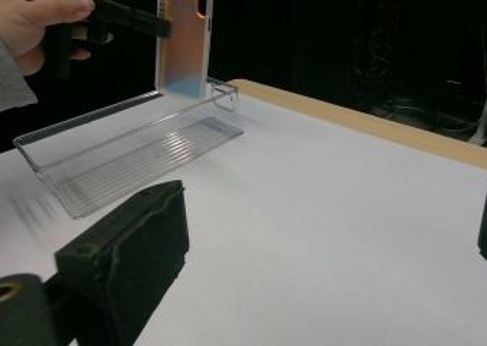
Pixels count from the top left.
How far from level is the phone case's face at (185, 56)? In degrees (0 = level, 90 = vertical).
73 degrees

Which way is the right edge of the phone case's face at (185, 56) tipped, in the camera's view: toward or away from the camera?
Toward

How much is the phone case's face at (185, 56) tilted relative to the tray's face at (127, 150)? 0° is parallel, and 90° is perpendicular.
72 degrees

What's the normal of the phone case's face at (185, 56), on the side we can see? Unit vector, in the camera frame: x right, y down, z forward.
x=-0.48, y=0.31, z=-0.82

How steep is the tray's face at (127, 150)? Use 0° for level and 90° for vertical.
0 degrees

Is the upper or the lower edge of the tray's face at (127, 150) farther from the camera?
Upper

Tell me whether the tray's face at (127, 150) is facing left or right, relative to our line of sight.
Left

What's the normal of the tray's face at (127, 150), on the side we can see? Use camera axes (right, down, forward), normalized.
x=-0.16, y=-0.80, z=-0.57

